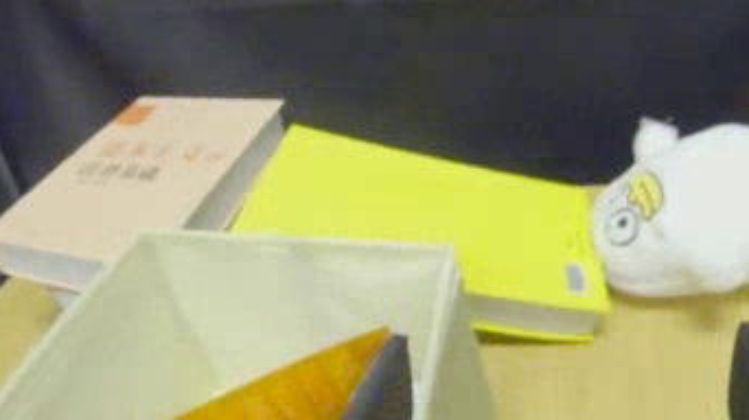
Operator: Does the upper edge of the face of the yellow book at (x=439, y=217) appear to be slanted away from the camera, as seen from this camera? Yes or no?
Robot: yes
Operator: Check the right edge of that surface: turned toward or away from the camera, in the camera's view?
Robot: away
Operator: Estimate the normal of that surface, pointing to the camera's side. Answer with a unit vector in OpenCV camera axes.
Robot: [0.10, -0.74, -0.66]
